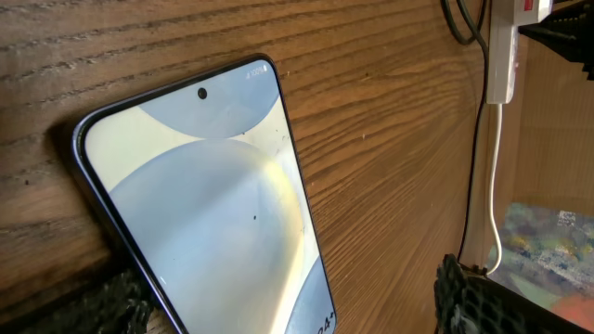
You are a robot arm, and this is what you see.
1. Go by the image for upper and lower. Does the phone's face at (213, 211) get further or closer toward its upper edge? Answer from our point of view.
closer
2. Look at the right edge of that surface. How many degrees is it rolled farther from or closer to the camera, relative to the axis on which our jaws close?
farther from the camera by 50 degrees
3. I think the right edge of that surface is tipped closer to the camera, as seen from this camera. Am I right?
no
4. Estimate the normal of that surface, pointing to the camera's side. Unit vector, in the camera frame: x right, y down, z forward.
(0.76, 0.12, -0.64)
